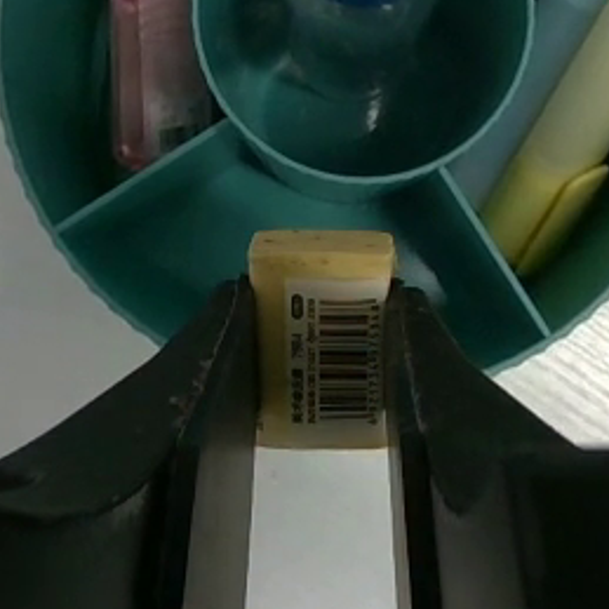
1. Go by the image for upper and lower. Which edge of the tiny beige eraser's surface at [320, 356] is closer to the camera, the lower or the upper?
Upper.
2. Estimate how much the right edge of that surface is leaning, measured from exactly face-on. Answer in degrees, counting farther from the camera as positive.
-5
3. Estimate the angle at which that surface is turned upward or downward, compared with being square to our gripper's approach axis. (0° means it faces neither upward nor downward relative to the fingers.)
30 degrees up.
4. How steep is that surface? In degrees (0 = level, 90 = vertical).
24 degrees.
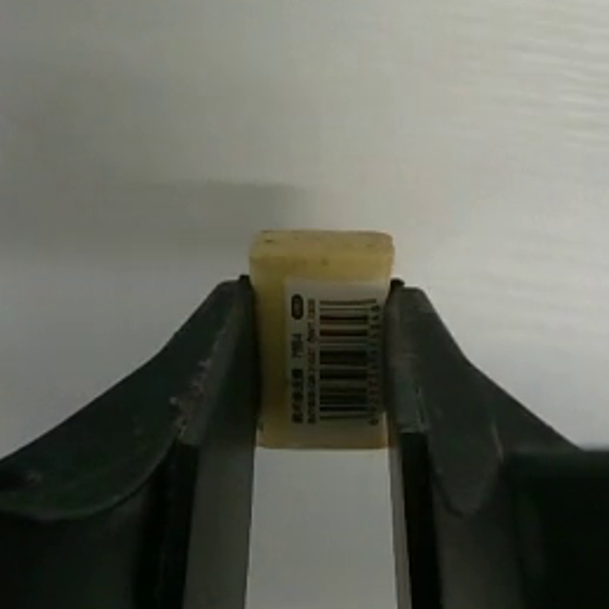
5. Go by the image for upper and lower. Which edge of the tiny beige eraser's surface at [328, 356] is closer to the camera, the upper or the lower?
Upper.
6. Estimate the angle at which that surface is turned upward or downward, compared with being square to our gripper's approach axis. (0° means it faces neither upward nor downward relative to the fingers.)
36 degrees up.
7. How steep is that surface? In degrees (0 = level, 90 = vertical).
4 degrees.
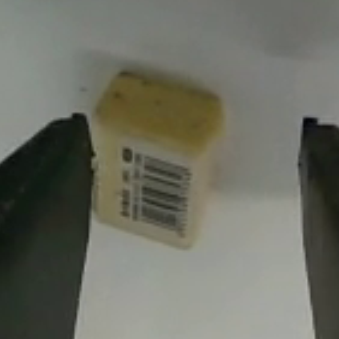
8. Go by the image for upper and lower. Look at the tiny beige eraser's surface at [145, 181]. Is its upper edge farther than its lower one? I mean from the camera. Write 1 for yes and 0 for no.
0
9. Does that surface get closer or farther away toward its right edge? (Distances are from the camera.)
Closer.
